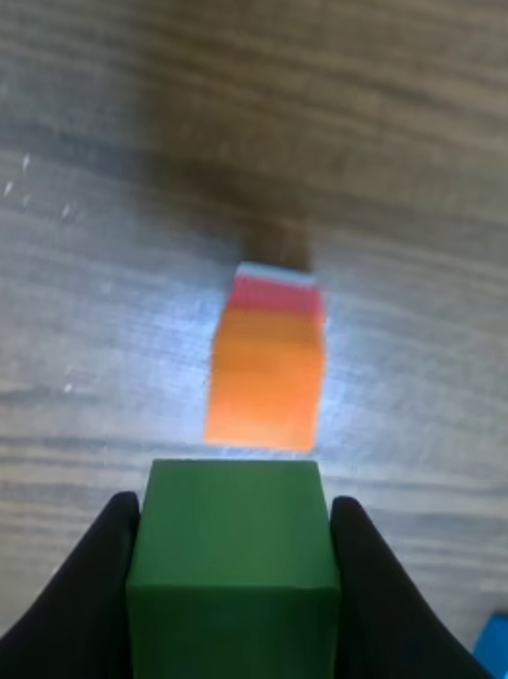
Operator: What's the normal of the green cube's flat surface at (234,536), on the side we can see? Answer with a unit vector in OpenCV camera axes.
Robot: (0.03, -0.89, -0.45)
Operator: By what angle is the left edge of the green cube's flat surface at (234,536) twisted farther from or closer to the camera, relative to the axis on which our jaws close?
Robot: Farther by 1 degree.
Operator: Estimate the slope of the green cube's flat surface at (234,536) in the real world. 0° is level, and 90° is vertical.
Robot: 82 degrees.
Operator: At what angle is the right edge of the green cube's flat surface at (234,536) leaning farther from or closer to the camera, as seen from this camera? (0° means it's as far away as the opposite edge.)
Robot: Farther by 1 degree.
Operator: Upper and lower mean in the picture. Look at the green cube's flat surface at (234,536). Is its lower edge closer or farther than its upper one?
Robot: Closer.
